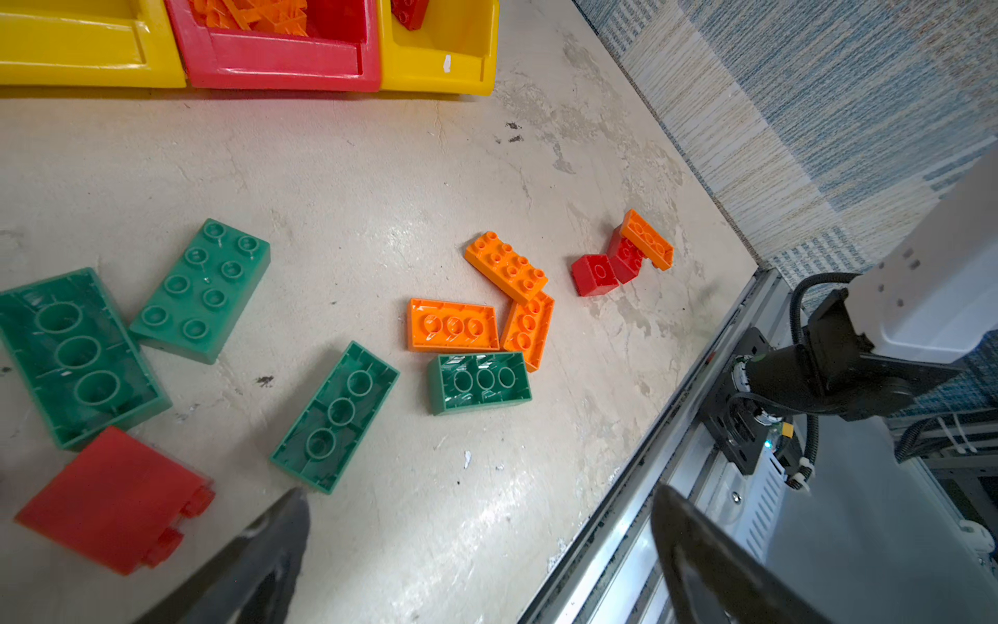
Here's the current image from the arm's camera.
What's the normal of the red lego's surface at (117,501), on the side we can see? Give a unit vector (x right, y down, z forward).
[0.50, -0.37, -0.78]

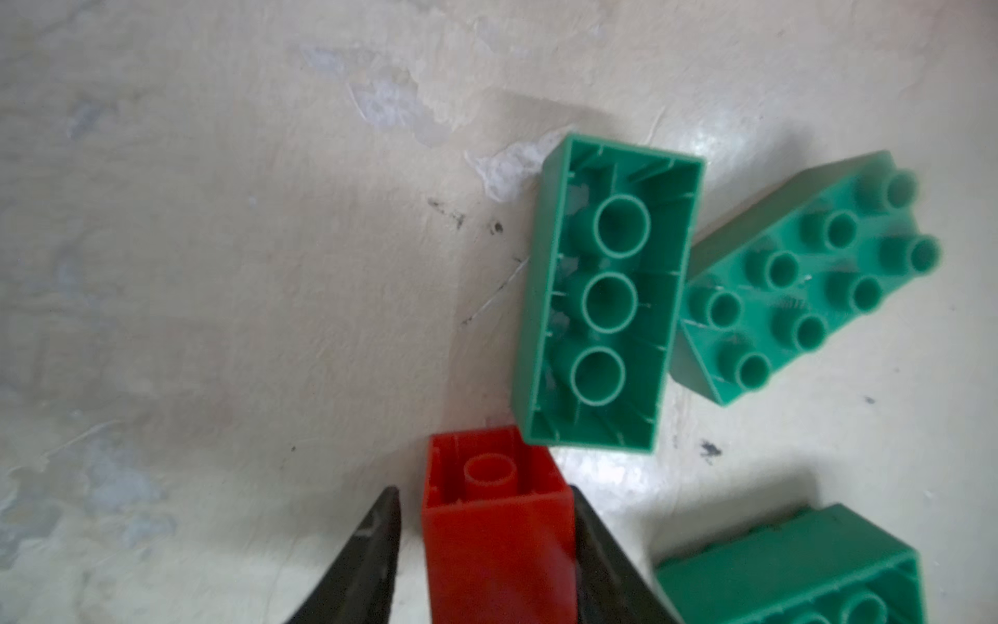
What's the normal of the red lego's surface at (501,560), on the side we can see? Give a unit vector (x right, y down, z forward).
[0.14, 0.04, -0.99]

